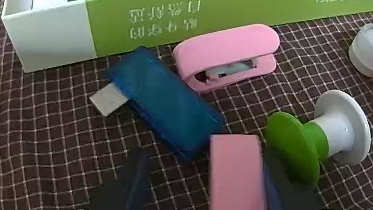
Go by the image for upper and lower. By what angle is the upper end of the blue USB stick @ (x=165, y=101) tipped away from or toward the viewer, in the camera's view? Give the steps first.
Ends: upper (x=122, y=56); lower (x=208, y=146)
Axis, lower to upper (right, down, forward): (-0.66, -0.67, 0.34)
Result: 24° away
